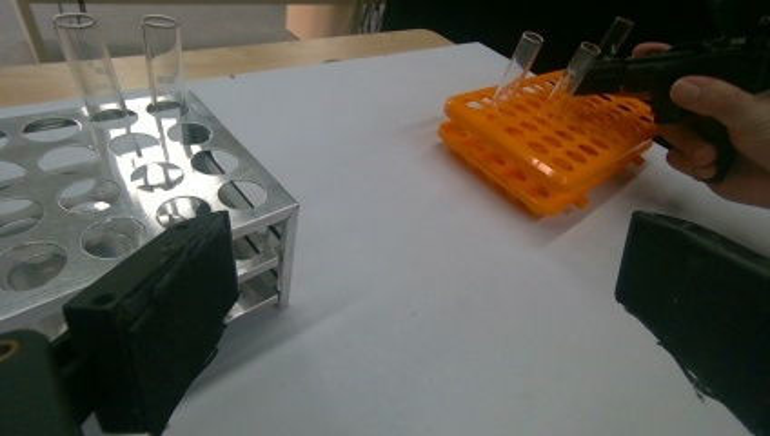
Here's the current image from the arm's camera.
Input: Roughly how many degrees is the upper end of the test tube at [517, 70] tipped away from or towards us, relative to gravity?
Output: Towards us by 11 degrees.
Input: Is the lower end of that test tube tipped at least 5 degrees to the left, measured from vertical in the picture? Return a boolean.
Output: True
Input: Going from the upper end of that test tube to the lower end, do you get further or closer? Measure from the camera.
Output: Further.
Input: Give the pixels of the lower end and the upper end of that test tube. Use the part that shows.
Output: [499, 104] and [536, 33]
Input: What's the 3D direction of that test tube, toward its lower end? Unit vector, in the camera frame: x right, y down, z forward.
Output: [-0.17, 0.56, 0.81]
